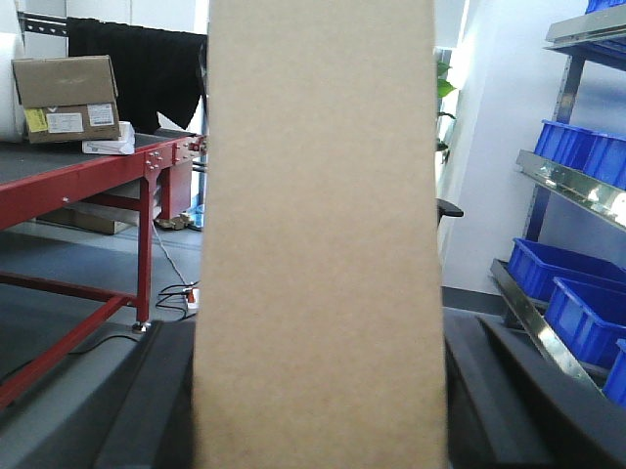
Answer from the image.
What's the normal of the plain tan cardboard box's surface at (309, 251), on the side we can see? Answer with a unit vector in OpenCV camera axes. [0.02, -0.11, -0.99]
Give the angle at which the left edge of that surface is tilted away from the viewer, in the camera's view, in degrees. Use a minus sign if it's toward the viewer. -1
